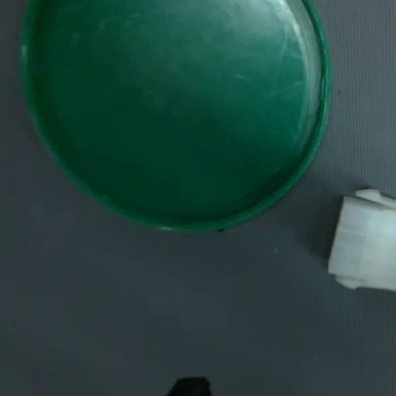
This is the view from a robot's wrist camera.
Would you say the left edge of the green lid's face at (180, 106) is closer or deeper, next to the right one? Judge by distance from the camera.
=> Deeper
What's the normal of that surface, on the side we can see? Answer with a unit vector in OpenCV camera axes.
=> (-0.22, 0.19, -0.96)
